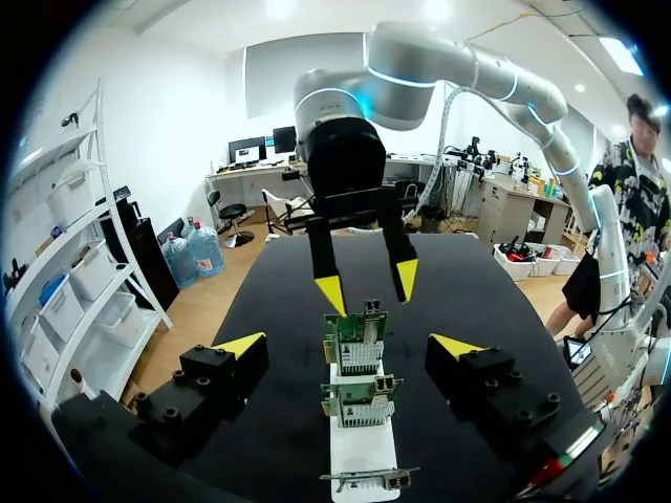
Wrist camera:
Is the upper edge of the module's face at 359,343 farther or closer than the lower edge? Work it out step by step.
Normal (right, down, forward): (-0.02, 0.49, -0.87)
Result: closer

